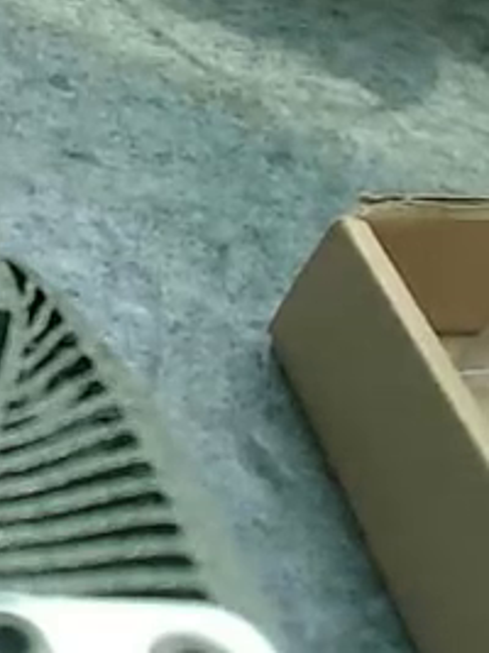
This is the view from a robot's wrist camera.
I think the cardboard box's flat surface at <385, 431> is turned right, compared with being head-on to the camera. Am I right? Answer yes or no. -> no
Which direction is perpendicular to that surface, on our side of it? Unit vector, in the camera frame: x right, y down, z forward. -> x=-0.86, y=0.04, z=-0.50
